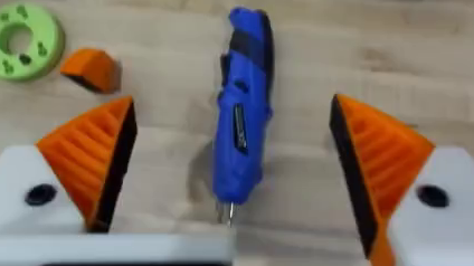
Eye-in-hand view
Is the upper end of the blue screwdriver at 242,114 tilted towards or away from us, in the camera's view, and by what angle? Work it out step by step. Ends: upper 253,9; lower 232,224
Axis, lower to upper (right, down, forward): x=0.10, y=-0.98, z=0.17
Result: Away from us by 13°
